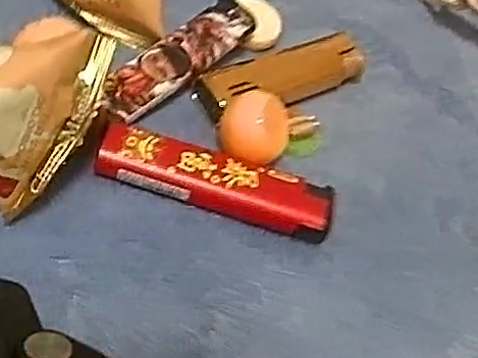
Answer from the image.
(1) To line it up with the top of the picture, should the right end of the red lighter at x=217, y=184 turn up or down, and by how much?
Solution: turn it 18° up
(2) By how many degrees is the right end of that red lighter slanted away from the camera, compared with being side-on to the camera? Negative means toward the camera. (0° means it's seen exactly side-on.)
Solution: 6
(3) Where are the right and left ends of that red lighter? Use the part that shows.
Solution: x=332, y=220 and x=100, y=147
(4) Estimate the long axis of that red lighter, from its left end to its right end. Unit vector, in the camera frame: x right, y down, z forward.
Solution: [0.95, 0.30, 0.13]
